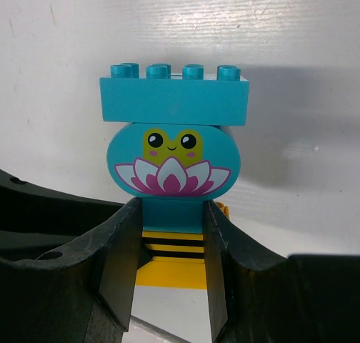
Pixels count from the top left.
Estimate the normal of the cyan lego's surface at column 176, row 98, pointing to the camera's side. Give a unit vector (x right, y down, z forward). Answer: (-0.06, 0.34, -0.94)
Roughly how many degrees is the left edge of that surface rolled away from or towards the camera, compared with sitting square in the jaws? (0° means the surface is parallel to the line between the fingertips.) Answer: Away by 2 deg
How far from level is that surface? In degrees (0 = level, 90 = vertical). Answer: 24 deg
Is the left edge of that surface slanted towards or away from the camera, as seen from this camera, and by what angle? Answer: Away by 4 deg
